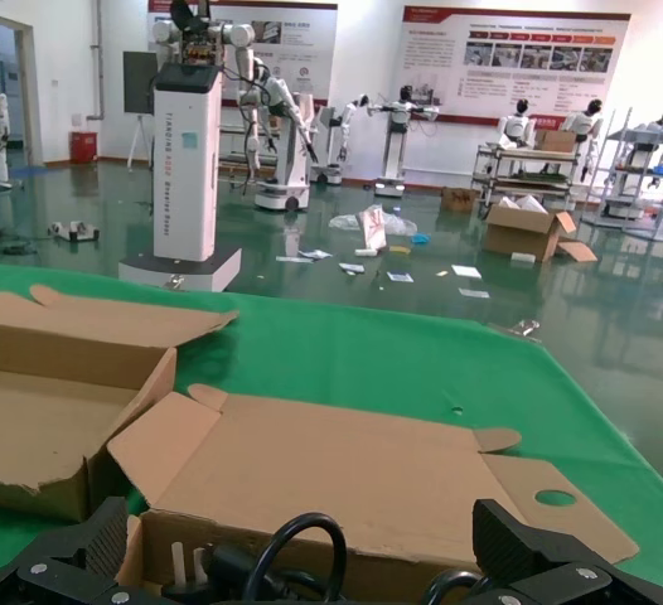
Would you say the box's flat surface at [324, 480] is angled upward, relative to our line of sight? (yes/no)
yes

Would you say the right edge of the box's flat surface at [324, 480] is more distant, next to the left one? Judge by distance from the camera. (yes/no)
yes

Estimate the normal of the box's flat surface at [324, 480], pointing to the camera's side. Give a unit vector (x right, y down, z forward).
[0.13, -0.98, -0.13]

